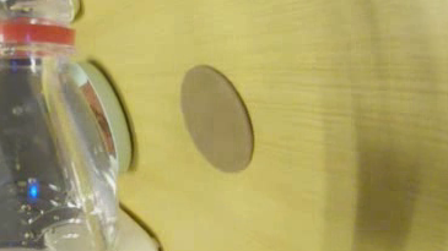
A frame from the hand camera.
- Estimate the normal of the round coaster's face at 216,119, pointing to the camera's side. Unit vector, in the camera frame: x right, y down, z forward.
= (-0.78, 0.32, -0.54)
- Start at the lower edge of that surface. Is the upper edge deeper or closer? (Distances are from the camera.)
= closer
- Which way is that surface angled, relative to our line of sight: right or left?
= left
